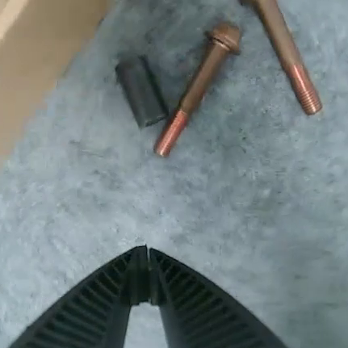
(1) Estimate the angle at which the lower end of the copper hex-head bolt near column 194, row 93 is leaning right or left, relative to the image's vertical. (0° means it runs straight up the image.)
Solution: Left by 30 deg.
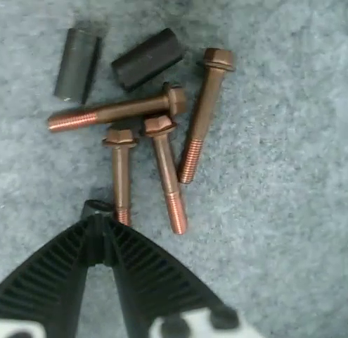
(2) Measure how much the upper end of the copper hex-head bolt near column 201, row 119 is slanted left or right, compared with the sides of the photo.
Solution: Right by 16 deg.
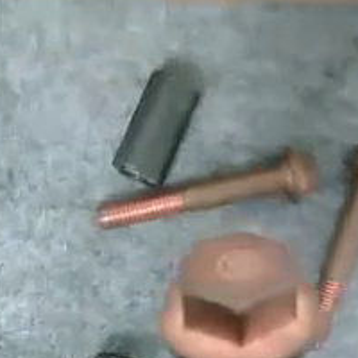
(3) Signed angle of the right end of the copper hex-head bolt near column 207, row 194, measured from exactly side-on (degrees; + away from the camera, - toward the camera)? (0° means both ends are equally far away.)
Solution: 6
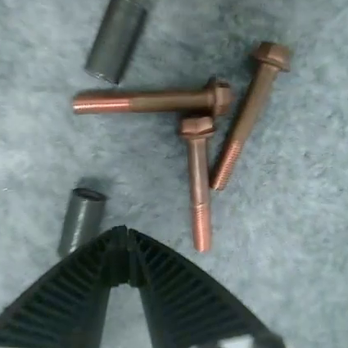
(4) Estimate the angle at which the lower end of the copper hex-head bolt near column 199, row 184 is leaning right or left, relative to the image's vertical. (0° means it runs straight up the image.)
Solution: Right by 3 deg.
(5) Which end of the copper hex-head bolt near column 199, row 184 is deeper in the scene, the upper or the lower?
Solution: Lower.
